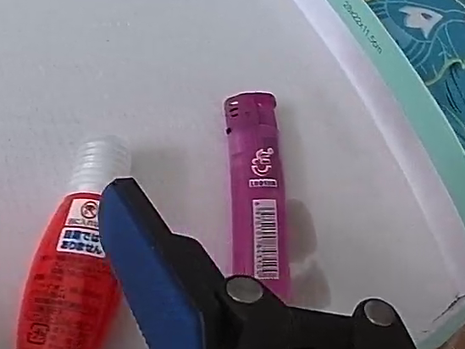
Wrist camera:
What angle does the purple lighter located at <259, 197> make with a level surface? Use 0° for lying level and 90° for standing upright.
1°

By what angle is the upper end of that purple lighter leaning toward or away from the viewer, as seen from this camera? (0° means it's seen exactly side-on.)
23° away from the viewer

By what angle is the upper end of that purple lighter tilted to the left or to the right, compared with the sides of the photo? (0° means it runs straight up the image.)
6° to the left

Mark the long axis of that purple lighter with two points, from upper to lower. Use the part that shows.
<244, 93> and <265, 302>

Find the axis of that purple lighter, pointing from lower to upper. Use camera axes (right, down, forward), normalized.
x=-0.12, y=-0.90, z=0.42

